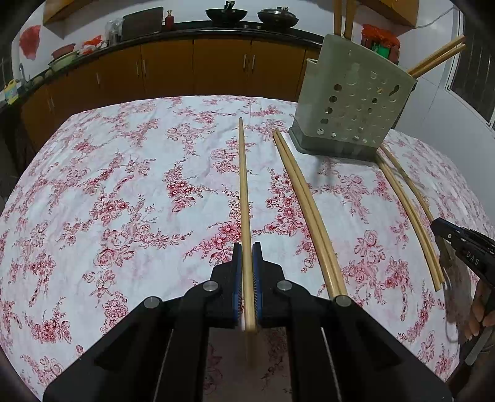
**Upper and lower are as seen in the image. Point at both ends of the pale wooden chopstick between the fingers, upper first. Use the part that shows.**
<240, 117> and <250, 332>

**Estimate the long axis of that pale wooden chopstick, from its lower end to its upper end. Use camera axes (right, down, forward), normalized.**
x=-0.04, y=-0.76, z=0.65

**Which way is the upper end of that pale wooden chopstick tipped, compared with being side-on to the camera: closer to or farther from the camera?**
farther

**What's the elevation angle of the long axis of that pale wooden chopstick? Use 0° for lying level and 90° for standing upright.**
2 degrees

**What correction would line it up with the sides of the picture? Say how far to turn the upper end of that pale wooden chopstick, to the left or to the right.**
turn it right by 3 degrees

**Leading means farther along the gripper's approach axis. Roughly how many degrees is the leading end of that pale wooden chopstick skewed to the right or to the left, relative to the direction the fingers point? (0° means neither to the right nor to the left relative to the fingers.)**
left by 3 degrees

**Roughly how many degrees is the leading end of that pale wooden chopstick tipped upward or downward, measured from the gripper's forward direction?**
up by 34 degrees

